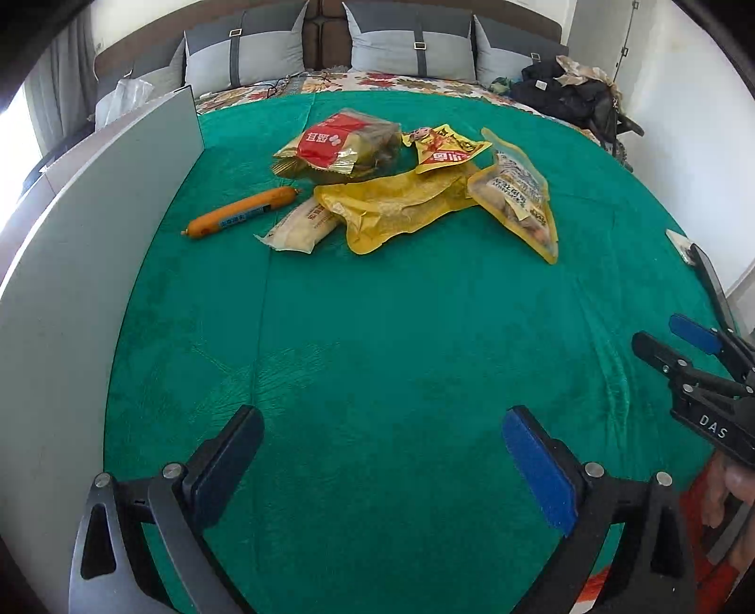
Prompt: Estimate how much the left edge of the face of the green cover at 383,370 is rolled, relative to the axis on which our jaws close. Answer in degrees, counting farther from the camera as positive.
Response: -3

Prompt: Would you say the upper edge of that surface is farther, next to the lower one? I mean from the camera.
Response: Yes.

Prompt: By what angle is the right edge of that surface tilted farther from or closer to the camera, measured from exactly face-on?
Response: 4° farther.

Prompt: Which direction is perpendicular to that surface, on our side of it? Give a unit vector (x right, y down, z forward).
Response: [0.05, -0.57, -0.82]

